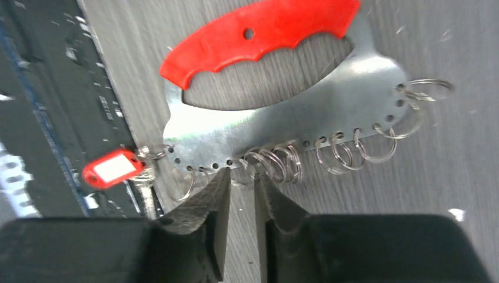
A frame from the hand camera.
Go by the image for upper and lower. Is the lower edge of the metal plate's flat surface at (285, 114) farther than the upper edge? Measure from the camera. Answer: yep
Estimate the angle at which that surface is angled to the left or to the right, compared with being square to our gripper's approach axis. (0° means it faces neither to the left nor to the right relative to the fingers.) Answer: to the left by 11 degrees
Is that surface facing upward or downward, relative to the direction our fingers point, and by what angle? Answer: upward by 33 degrees
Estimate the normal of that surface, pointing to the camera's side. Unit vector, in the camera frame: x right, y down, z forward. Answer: x=-0.15, y=0.27, z=-0.95
